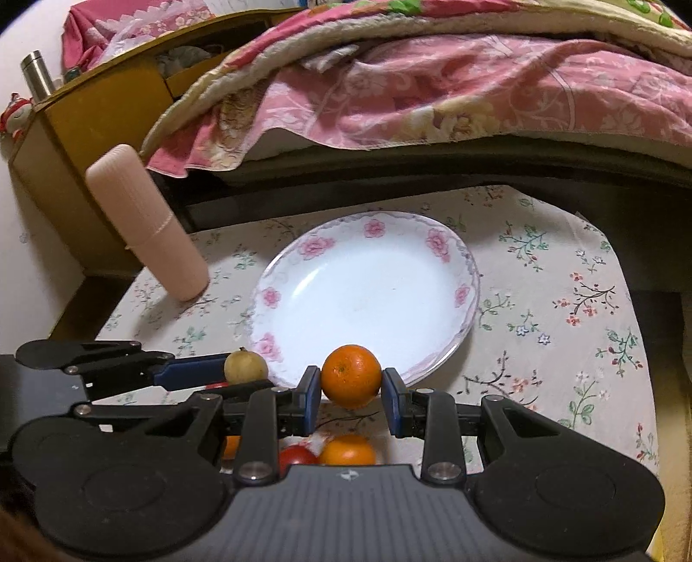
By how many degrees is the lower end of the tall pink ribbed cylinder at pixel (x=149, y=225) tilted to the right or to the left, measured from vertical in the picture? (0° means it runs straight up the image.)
to the right by 36°
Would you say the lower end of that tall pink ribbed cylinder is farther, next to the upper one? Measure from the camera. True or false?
true
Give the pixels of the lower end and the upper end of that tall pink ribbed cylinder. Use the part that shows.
(x=201, y=292) and (x=103, y=155)
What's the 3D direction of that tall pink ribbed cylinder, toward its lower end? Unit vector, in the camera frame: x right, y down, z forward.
x=0.26, y=0.67, z=0.70
